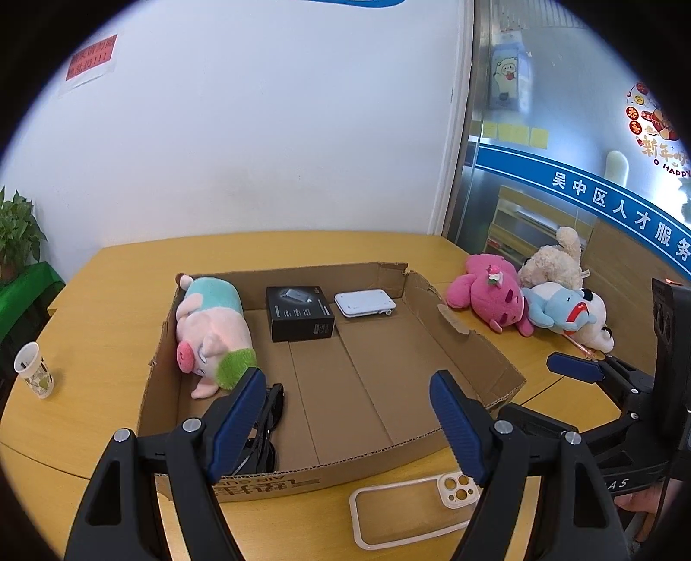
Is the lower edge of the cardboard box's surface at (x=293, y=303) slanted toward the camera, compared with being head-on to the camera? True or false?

True

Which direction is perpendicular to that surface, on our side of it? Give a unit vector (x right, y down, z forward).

[0.18, -0.87, -0.46]

